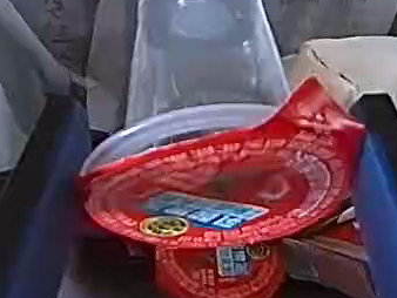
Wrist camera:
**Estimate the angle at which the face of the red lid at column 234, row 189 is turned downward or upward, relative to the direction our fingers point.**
Downward by 23°

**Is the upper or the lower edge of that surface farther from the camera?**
The lower edge

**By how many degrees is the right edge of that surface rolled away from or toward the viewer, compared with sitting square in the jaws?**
Away from the viewer by 6°

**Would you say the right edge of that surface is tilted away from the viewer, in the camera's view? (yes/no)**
Yes

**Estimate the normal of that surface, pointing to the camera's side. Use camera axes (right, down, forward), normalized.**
[0.09, 0.83, -0.56]

